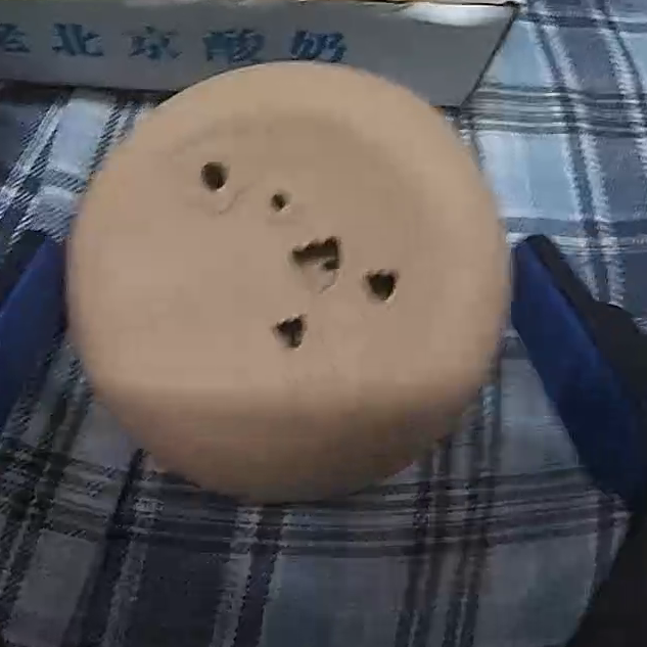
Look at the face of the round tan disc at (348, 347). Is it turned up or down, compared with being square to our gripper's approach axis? up
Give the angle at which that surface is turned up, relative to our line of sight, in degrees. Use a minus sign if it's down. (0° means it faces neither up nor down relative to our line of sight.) -4
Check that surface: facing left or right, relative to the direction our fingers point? left
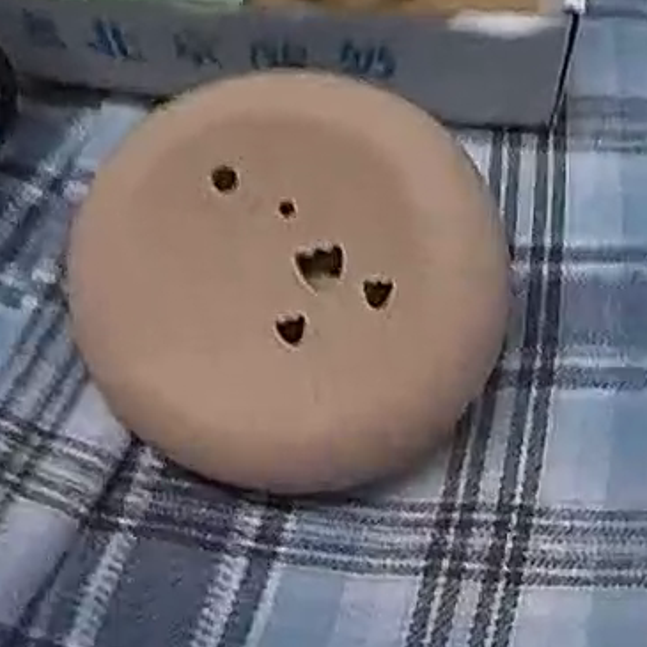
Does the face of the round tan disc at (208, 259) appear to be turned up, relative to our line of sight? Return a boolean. true
